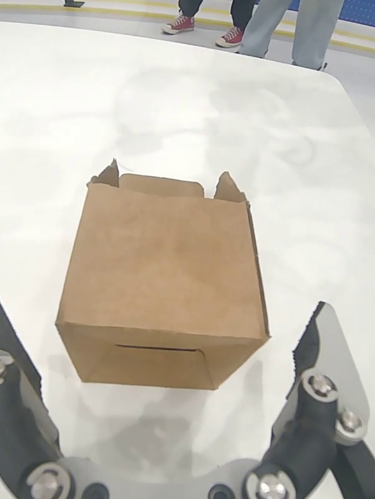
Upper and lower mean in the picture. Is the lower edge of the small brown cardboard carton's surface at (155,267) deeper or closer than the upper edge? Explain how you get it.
Normal (right, down, forward): (0.15, -0.62, -0.77)
Result: closer

